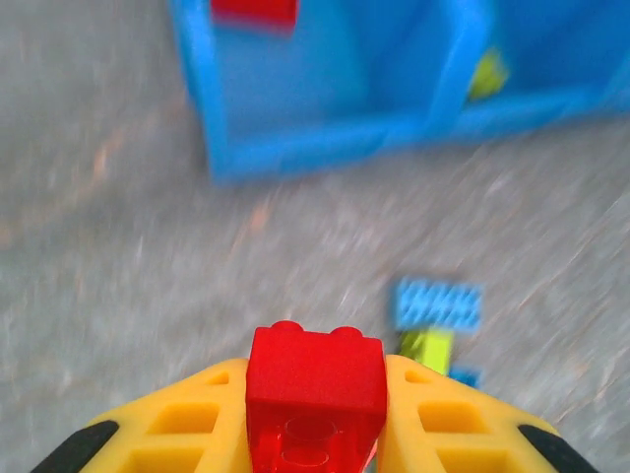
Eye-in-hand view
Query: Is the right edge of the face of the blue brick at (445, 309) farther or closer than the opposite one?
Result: farther
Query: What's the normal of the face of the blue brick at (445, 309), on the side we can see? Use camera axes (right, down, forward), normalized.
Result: x=0.23, y=-0.21, z=-0.95
